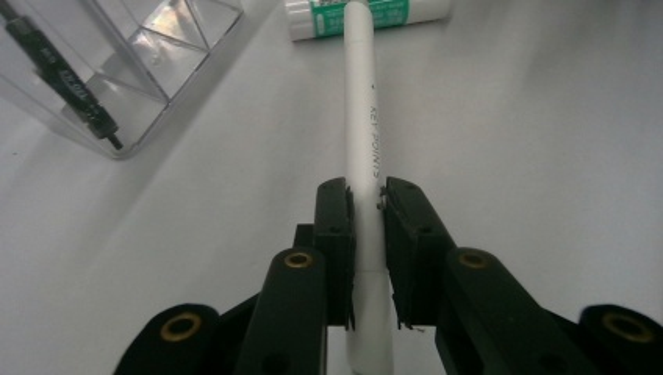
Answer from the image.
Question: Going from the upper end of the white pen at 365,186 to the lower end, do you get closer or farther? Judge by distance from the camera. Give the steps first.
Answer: Ends: lower 375,374; upper 354,0
Axis, upper to lower (right, down, forward): x=0.02, y=0.95, z=-0.30
Result: Closer

